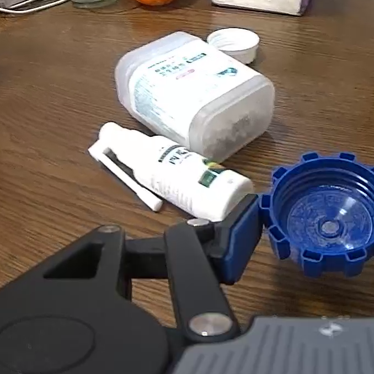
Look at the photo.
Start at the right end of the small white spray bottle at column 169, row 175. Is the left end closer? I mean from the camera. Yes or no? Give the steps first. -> Ends: left column 94, row 137; right column 246, row 209
Axis, right to left (right, down, forward): x=-0.75, y=-0.33, z=0.58
Result: no
